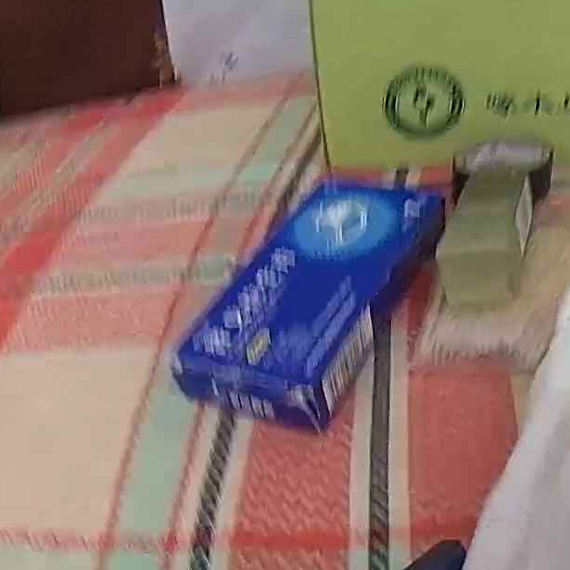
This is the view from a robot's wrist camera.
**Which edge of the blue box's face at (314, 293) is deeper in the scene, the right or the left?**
The left edge.

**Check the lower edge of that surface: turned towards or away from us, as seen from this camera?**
Towards us.

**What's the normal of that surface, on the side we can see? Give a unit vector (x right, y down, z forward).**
[-0.21, -0.77, -0.60]

